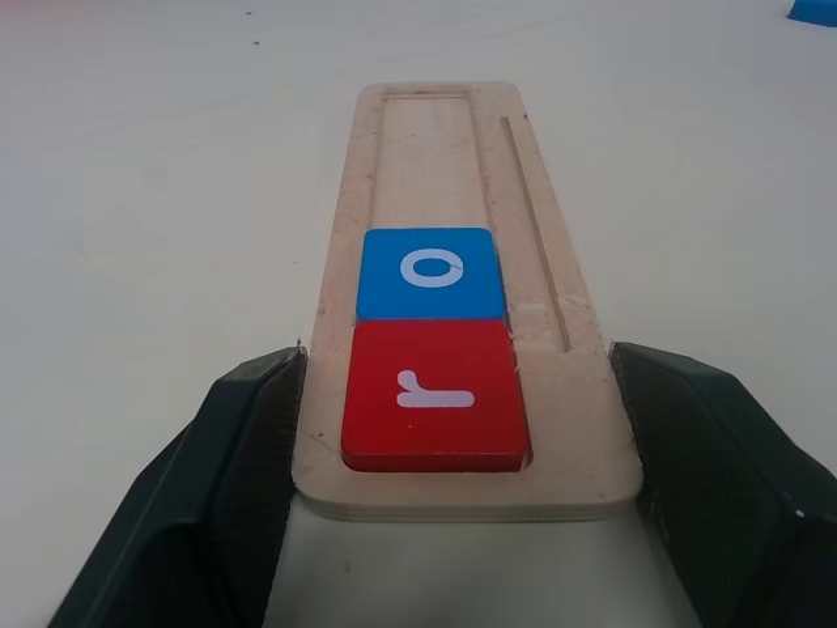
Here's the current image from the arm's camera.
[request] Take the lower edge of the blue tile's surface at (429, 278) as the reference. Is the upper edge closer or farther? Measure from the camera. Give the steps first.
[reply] Normal (right, down, forward): (-0.04, -0.68, -0.73)
Result: Farther
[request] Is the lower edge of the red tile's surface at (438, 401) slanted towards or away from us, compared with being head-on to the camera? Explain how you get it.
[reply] Normal (right, down, forward): (-0.03, -0.70, -0.71)
Result: Towards
